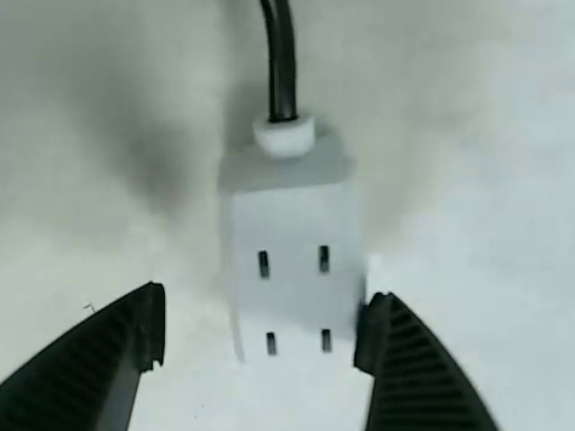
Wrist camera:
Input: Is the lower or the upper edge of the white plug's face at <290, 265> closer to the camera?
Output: The upper edge
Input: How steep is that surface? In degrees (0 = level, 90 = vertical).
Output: 1°
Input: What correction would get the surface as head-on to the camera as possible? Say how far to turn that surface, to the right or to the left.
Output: Turn it 4° to the left
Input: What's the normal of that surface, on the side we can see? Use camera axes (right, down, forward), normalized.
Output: [0.06, 0.46, -0.89]
